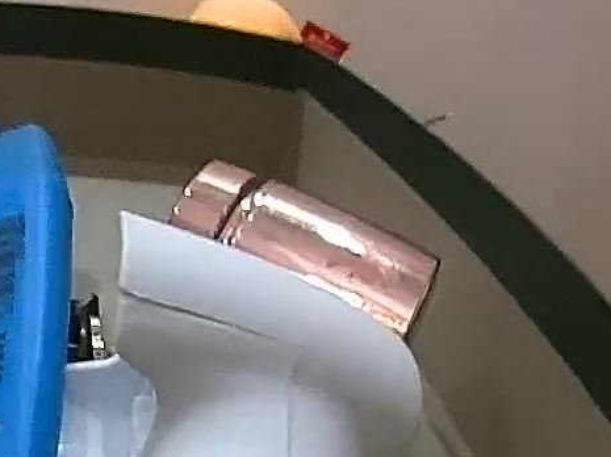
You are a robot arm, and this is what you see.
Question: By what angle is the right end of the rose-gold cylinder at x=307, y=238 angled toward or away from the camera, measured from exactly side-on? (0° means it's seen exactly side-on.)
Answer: 7 deg toward

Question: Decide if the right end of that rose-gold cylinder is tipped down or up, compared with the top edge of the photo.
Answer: down

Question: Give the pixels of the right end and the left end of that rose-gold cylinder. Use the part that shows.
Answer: x=426, y=300 and x=183, y=183

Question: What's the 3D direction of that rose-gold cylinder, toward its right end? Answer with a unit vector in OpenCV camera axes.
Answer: [0.91, 0.40, -0.13]

